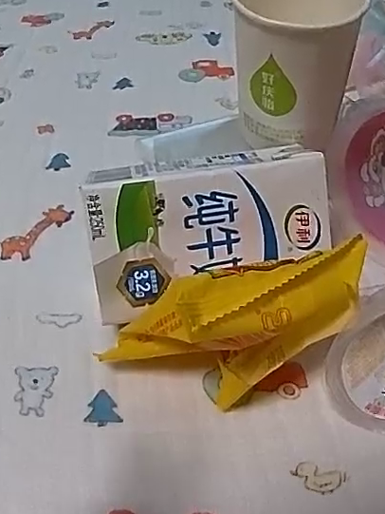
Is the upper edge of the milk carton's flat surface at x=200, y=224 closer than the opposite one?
Yes.

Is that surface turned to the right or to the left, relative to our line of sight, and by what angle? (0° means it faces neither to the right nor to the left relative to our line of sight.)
8° right.

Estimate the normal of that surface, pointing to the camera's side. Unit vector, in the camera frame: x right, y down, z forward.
x=0.13, y=0.31, z=-0.94

